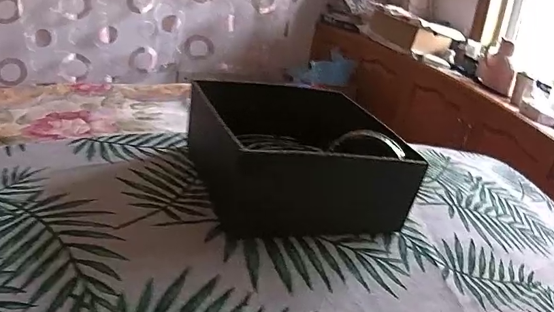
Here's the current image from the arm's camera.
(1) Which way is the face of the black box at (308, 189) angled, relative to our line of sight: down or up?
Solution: Down.
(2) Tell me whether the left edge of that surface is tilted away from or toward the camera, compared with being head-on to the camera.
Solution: Toward the camera.
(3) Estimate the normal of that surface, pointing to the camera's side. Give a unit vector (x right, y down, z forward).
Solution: (0.34, 0.48, -0.81)
